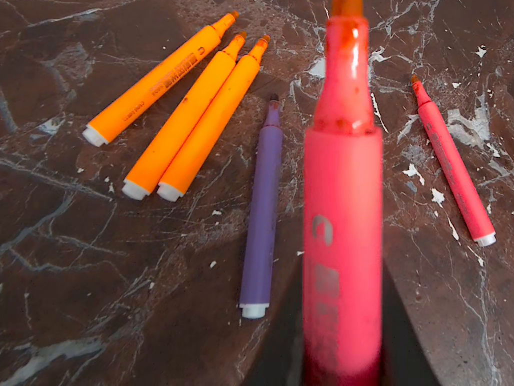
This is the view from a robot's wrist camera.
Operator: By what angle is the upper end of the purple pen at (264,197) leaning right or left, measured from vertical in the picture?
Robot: 6 deg right
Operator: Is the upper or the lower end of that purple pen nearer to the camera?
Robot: the lower end
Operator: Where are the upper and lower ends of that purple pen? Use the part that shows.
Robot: (275,95) and (252,318)
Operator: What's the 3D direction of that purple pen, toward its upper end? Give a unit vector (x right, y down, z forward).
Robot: (0.09, -0.98, 0.20)
